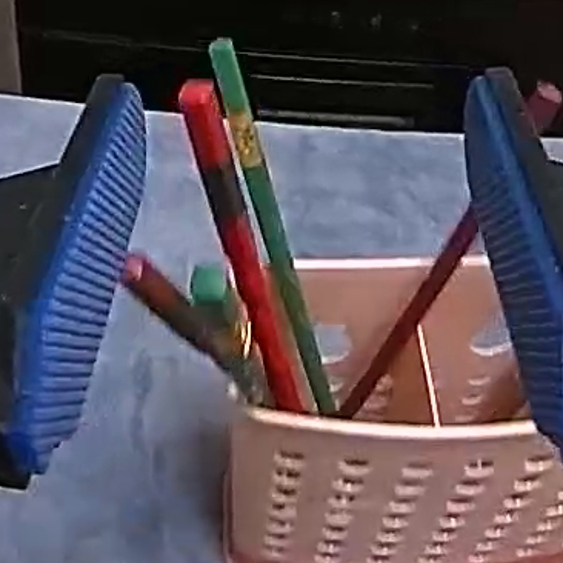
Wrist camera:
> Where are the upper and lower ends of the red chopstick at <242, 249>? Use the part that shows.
<190, 79> and <298, 416>
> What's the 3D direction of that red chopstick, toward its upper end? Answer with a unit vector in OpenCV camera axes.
x=-0.20, y=-0.68, z=-0.70
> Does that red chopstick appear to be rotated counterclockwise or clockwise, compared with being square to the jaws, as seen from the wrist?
Counterclockwise
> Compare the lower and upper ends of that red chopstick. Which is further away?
The lower end
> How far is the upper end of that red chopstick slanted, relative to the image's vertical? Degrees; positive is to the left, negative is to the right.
18
